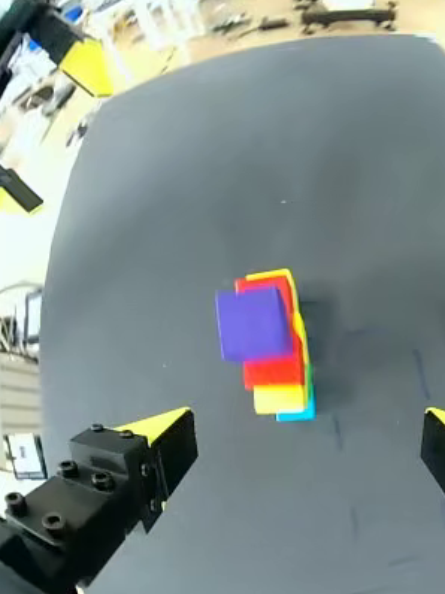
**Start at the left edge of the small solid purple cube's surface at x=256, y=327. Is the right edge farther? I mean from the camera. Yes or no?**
no

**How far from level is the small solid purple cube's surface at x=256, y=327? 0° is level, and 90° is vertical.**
7 degrees

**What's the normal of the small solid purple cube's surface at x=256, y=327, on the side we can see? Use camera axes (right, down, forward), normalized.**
x=-0.40, y=-0.17, z=-0.90

